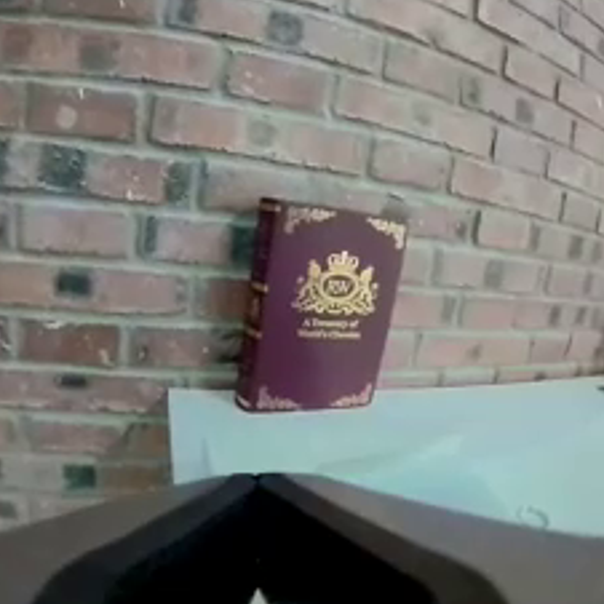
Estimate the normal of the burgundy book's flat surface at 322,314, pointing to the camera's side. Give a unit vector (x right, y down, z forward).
x=0.41, y=0.27, z=-0.87
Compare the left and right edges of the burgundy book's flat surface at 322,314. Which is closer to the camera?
Left
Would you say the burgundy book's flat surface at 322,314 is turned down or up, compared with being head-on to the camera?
Down
